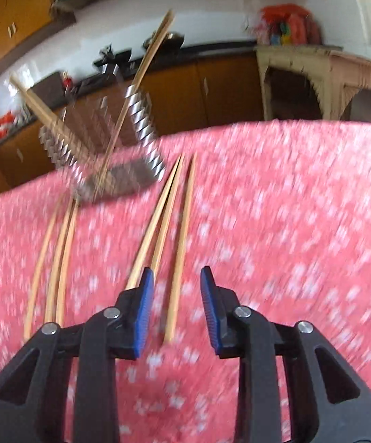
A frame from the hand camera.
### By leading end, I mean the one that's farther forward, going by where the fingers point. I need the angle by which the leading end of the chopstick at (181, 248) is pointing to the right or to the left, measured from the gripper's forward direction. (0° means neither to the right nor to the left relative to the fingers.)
8 degrees right

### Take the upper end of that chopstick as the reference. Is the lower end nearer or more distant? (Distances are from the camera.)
Nearer

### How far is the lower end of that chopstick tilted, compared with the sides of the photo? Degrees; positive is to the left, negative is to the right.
8

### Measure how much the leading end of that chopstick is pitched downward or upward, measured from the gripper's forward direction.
31 degrees up

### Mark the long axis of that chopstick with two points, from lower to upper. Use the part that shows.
(167, 343) and (194, 153)

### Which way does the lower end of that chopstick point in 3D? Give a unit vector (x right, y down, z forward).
(-0.10, 0.71, -0.70)

